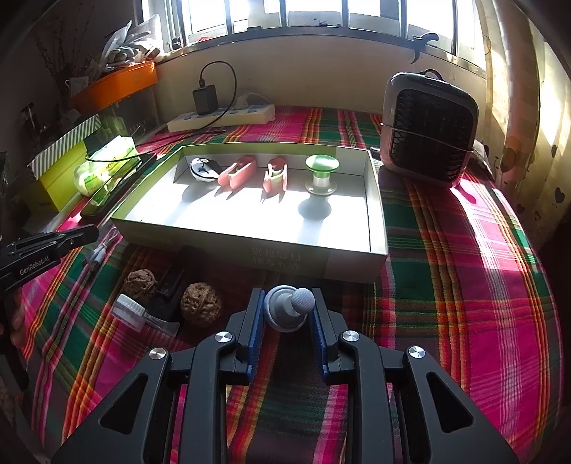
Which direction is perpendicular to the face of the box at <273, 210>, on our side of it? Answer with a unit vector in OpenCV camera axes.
[-0.05, -0.67, -0.74]

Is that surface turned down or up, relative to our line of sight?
Up

